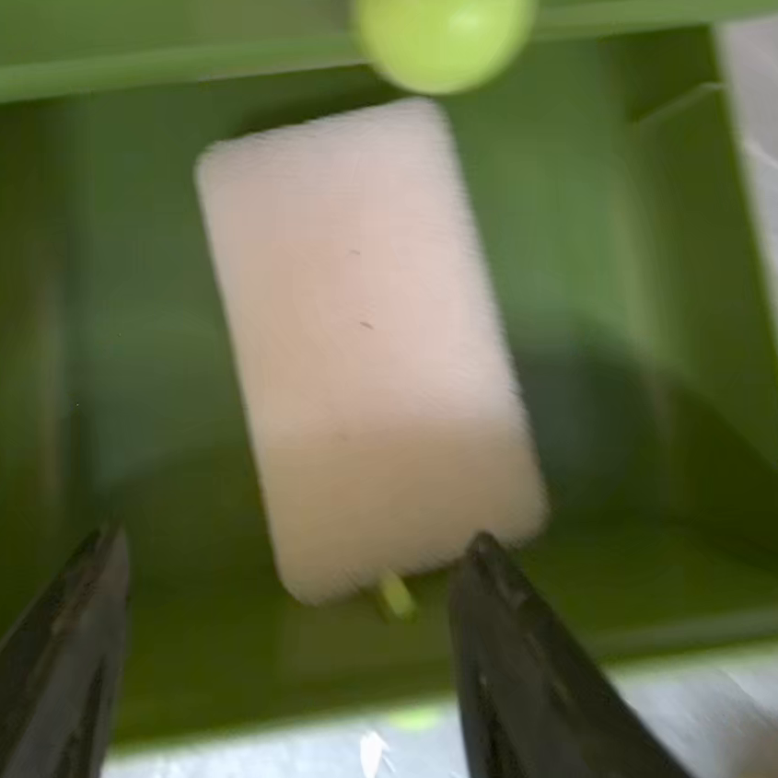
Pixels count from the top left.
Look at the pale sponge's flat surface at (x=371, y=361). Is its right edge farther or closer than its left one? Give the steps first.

Normal (right, down, forward): (0.20, 0.15, -0.97)
Result: farther

